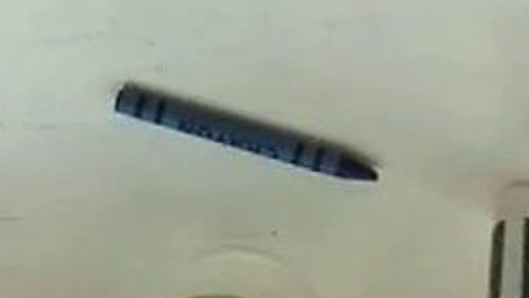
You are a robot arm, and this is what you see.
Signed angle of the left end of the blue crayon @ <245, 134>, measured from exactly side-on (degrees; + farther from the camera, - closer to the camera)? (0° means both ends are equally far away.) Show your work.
Ends: left <115, 96>; right <379, 173>
Axis, right to left (right, down, forward): x=-0.96, y=-0.28, z=0.00
Result: 1
